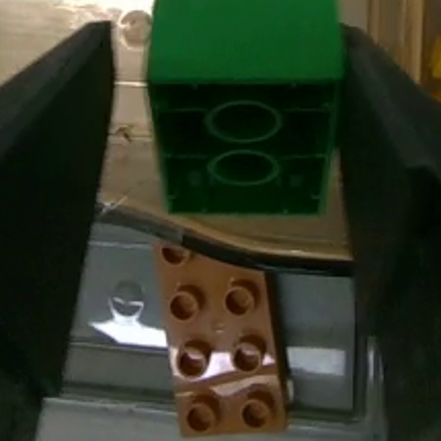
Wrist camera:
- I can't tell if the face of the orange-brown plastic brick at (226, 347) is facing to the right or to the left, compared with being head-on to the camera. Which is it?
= left
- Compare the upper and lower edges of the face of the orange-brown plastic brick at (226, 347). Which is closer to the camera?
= upper
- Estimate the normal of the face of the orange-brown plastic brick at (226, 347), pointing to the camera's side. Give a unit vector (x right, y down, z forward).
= [-0.19, 0.29, -0.94]
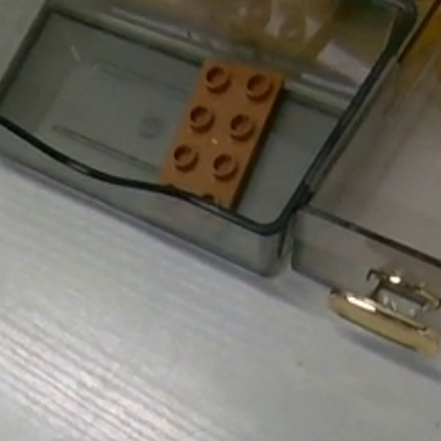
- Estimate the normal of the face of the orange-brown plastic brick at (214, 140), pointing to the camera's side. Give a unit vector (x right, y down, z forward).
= [-0.09, -0.35, -0.93]
